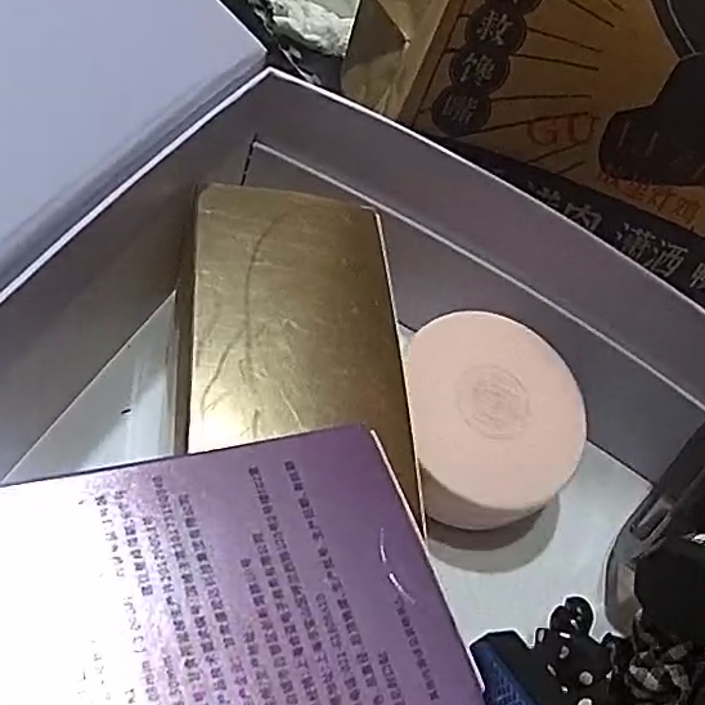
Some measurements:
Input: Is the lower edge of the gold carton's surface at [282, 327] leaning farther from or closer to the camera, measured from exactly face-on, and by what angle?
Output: closer by 39°
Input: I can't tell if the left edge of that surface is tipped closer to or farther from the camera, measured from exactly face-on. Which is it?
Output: closer
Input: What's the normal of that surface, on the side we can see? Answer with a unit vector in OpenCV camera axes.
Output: x=0.33, y=-0.58, z=-0.75
